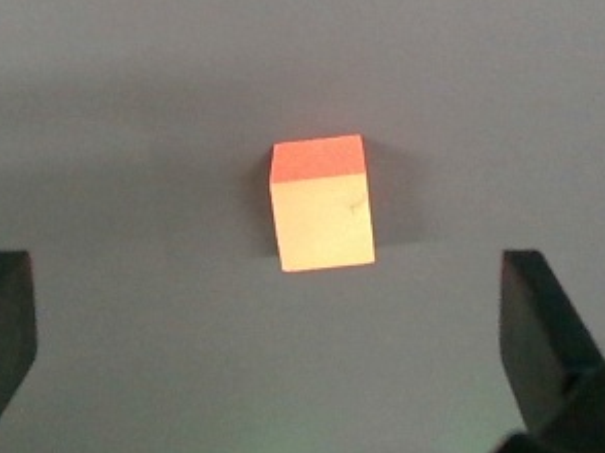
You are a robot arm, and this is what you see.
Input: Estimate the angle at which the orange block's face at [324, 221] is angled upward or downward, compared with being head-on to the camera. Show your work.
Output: Normal (right, down, forward): (0.00, 0.42, -0.91)
Result: 24° downward
